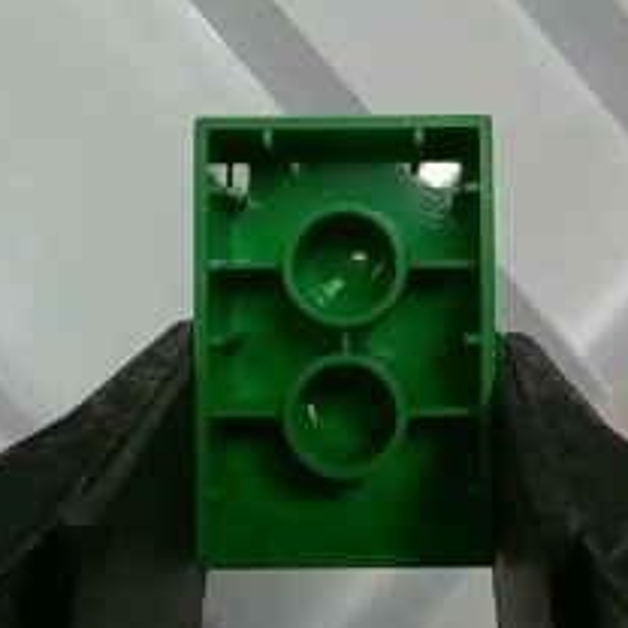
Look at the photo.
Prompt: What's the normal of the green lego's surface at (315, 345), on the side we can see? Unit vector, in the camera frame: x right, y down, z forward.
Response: [-0.05, -0.09, -1.00]

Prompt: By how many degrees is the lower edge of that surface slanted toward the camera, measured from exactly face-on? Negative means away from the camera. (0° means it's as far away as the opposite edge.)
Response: 3

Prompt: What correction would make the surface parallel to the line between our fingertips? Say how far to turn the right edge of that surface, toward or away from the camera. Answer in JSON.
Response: {"turn": "toward", "degrees": 2}

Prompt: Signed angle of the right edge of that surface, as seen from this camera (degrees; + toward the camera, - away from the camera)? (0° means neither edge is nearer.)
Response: 3

